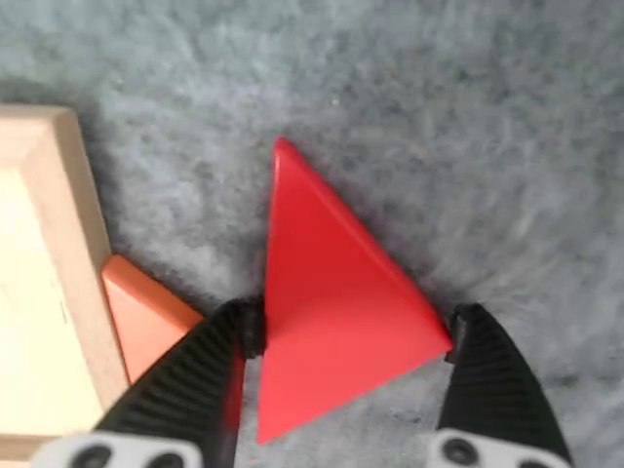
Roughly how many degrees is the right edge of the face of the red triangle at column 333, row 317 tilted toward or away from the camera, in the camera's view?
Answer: 2 degrees toward the camera
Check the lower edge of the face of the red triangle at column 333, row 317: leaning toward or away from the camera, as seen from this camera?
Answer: away from the camera
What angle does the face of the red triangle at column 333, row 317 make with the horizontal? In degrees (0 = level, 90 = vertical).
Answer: 3 degrees
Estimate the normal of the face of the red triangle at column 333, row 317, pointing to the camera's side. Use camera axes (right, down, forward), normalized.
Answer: (-0.07, 0.51, -0.86)
